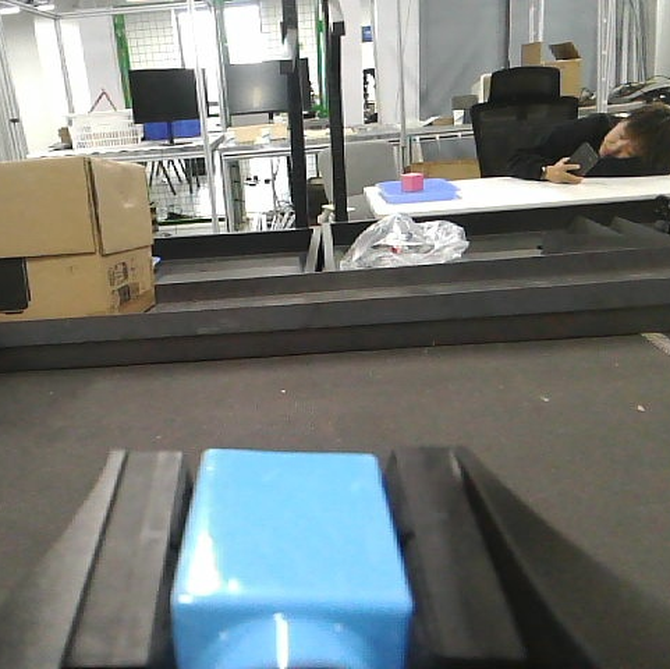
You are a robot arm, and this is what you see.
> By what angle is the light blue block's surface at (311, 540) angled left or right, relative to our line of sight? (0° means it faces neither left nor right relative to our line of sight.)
8° right.
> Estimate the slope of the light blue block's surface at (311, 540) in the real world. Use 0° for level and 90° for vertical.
9°.
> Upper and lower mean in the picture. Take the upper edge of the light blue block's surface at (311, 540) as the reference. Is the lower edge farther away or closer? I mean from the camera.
Closer.
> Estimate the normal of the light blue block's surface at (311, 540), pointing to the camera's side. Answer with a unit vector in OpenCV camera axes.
[0.09, -0.92, -0.38]
